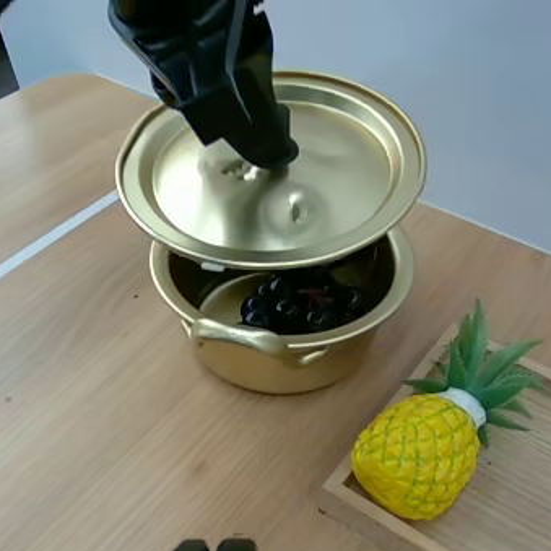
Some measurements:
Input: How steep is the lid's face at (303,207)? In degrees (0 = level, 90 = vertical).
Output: 10°
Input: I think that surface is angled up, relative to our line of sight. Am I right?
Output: yes
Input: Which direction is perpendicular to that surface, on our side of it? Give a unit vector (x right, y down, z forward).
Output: (-0.02, -0.65, -0.76)
